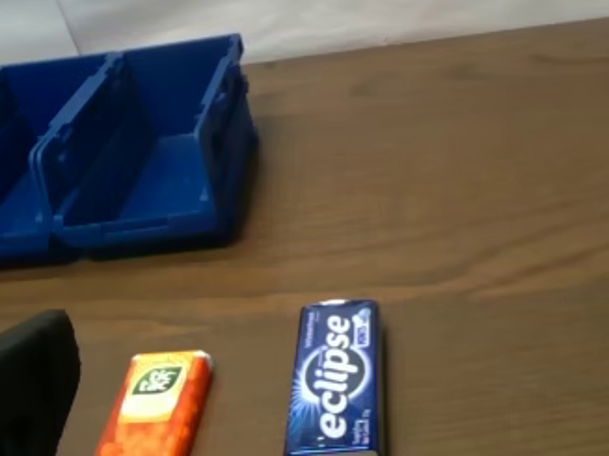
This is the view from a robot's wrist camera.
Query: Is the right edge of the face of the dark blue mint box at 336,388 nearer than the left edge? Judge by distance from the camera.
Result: Yes.
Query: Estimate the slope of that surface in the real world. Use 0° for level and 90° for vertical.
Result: 2°.
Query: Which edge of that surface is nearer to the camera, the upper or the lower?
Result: Lower.
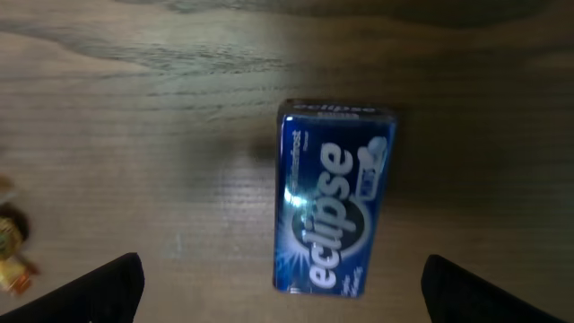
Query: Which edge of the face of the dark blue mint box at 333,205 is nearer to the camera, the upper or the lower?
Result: Upper.
